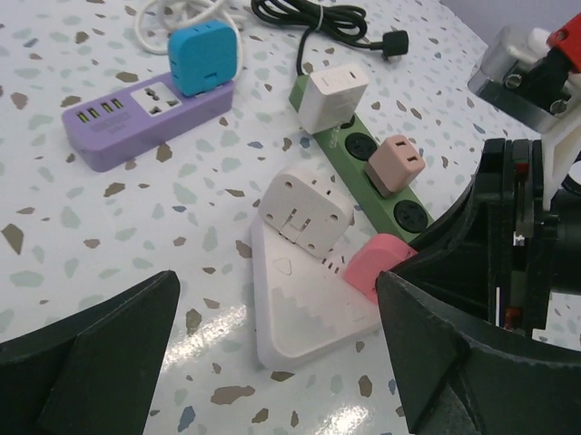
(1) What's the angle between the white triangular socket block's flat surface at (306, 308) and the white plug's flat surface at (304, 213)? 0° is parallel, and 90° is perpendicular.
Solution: 85 deg
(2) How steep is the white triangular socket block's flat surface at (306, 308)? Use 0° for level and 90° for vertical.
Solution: 10 deg
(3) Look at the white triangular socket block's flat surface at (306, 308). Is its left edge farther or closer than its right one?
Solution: Closer
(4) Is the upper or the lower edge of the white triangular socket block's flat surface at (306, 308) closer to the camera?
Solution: The lower edge
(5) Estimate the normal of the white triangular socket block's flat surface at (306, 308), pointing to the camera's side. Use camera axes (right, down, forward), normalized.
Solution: (0.36, -0.57, -0.73)
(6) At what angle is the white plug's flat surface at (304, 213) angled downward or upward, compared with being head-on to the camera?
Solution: Downward by 36 deg
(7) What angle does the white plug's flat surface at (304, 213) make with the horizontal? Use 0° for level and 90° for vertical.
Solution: 75 deg
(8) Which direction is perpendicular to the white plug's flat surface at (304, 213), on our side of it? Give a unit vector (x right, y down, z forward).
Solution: (-0.37, 0.55, -0.74)
